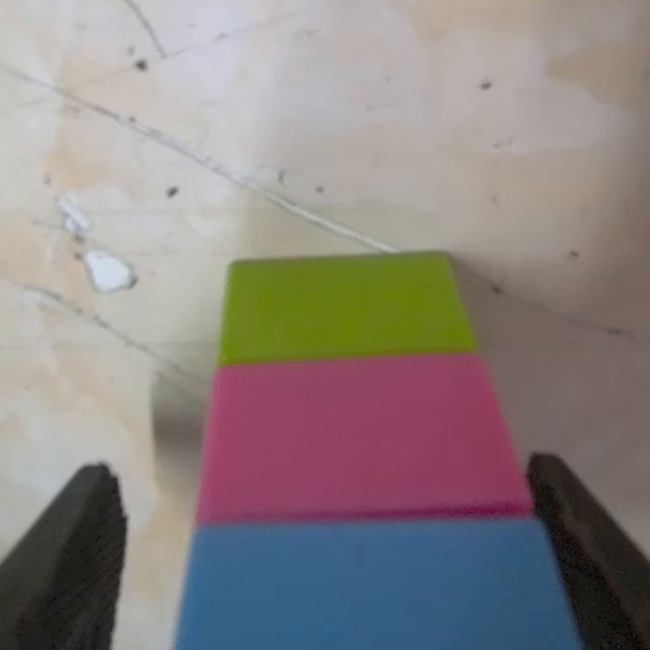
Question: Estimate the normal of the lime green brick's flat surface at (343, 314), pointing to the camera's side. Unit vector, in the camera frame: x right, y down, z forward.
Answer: x=-0.02, y=-0.78, z=-0.62

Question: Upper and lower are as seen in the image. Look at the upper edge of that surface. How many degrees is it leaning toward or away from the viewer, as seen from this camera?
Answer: 52 degrees away

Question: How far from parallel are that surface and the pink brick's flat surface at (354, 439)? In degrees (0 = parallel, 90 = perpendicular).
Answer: 2 degrees

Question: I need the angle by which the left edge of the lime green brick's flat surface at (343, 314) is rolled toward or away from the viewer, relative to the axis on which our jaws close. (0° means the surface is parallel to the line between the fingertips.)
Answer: 2 degrees away

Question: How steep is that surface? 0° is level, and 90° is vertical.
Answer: 89 degrees

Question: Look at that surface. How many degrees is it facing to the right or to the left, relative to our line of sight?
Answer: 0 degrees

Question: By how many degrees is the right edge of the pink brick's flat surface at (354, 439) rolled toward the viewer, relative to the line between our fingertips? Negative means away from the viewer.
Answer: 1

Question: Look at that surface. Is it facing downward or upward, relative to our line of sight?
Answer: Up

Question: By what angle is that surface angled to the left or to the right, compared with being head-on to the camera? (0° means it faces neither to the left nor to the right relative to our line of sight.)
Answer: 1 degree right

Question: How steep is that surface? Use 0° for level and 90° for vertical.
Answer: 89 degrees

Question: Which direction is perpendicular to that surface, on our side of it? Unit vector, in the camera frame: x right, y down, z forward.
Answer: x=-0.01, y=-0.76, z=-0.65

